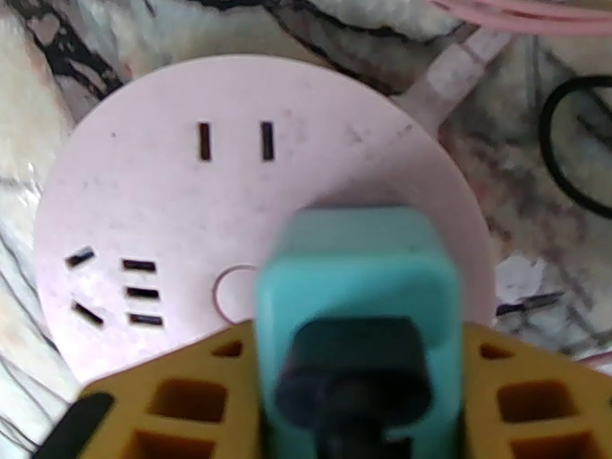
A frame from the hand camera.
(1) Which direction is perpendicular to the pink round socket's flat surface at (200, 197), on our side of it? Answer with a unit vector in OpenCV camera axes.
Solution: [-0.10, 0.24, -0.96]
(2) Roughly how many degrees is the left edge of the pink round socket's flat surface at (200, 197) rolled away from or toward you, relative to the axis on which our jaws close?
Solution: 0 deg
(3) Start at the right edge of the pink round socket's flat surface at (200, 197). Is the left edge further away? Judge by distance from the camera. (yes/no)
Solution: Yes
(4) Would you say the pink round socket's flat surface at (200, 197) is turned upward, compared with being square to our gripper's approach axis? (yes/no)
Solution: Yes
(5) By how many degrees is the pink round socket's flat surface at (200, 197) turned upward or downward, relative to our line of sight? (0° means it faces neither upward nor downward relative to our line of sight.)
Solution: 11 deg down
